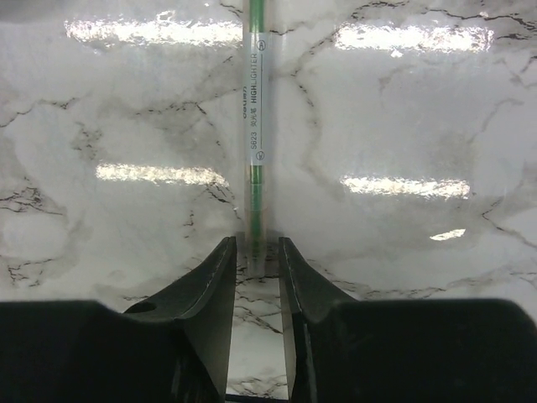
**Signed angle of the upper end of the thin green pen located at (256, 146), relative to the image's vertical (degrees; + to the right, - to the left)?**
0

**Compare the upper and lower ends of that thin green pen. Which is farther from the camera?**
the lower end

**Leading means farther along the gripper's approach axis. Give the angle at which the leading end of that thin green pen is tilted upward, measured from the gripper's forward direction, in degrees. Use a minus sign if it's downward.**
59

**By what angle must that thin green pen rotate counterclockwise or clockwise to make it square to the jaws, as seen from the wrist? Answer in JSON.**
{"turn": "CCW", "degrees": 2}

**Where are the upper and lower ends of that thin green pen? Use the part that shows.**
(256, 0) and (255, 276)

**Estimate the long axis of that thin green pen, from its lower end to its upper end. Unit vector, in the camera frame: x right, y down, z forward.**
[0.01, -0.95, -0.31]

